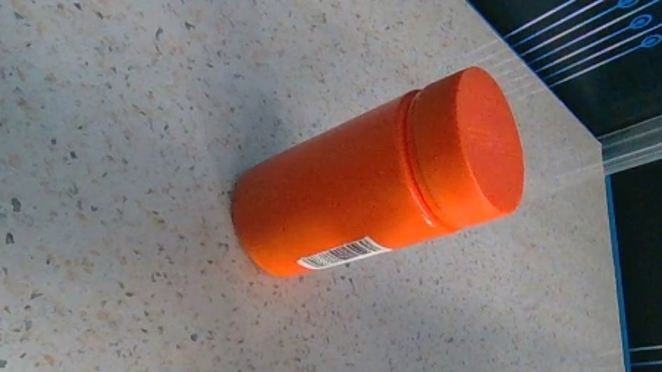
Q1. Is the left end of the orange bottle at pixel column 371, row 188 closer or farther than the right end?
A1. Farther.

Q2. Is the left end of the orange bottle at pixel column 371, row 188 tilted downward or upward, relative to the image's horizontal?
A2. Downward.

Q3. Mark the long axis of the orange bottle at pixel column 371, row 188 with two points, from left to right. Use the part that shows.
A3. column 239, row 238 and column 517, row 133

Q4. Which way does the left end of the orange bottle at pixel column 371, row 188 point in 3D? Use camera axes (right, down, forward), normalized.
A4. x=-0.77, y=0.30, z=0.56

